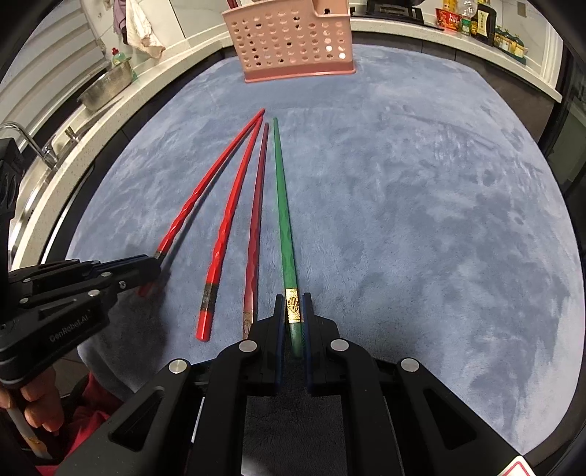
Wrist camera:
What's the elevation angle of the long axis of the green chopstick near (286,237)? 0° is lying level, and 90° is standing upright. 2°
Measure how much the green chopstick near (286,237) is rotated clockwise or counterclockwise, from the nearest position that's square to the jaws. 8° counterclockwise
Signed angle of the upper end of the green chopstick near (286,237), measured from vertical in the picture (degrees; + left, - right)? 5
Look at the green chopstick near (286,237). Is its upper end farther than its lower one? yes
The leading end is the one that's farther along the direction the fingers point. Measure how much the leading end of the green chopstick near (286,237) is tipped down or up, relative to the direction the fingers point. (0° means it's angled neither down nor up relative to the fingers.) 46° up
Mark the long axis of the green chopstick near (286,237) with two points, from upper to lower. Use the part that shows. (275,117) and (298,357)
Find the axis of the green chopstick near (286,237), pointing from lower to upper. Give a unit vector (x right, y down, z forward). [-0.10, -0.85, 0.52]
